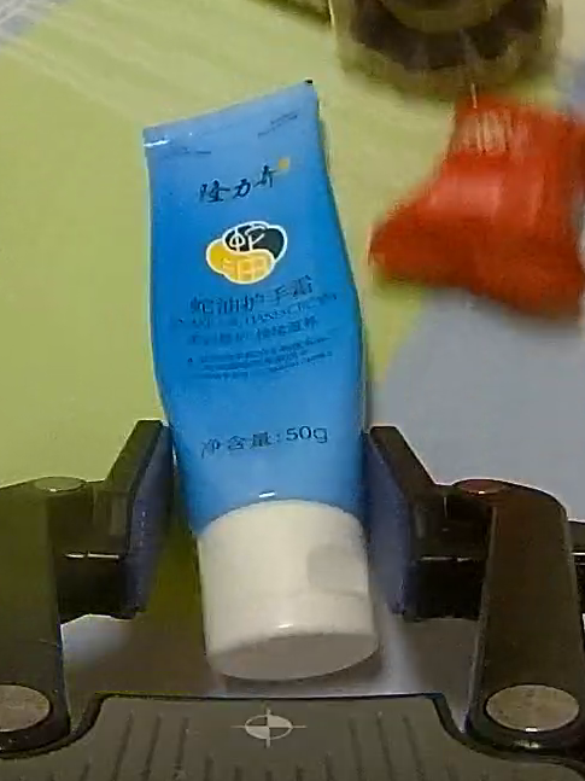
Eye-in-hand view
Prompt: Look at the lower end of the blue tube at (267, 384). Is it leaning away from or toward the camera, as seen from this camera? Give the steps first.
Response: Ends: lower (295, 682); upper (240, 85)
Axis, upper to lower (right, down, forward): [0.09, 0.84, -0.54]
Result: toward

